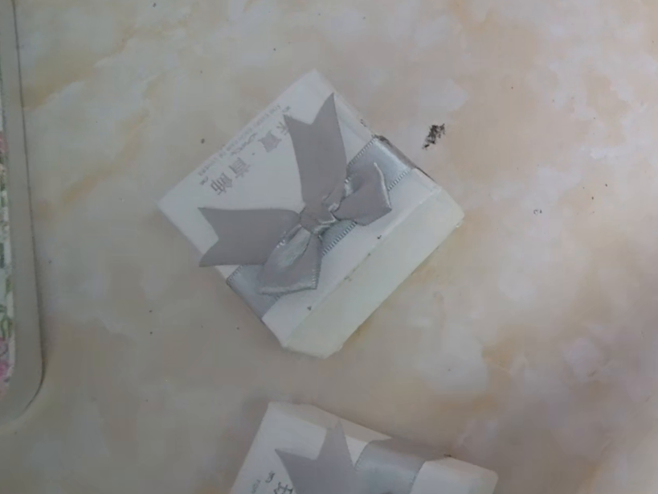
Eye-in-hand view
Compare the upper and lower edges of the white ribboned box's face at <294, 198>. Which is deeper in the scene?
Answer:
the upper edge
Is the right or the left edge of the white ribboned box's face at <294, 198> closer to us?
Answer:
the right edge
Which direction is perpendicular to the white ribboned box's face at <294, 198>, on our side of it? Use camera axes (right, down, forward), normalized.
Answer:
(-0.48, -0.32, -0.82)
